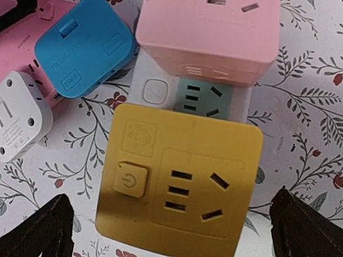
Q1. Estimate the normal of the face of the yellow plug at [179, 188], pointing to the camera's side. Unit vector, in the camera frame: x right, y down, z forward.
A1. (-0.19, -0.04, -0.98)

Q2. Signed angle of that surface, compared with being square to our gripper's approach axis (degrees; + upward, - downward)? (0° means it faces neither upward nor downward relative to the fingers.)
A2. 38

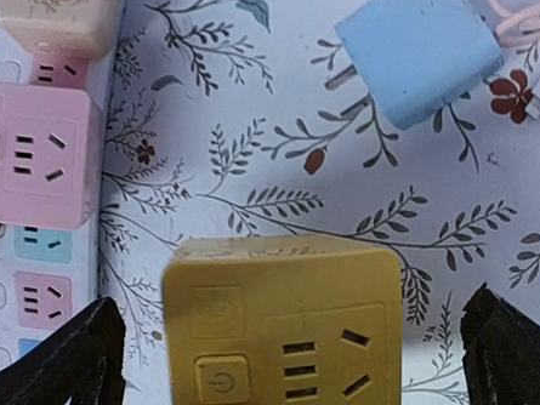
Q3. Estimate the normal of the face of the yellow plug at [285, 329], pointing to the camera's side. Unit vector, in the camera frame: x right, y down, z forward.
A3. (0.09, 0.06, -0.99)

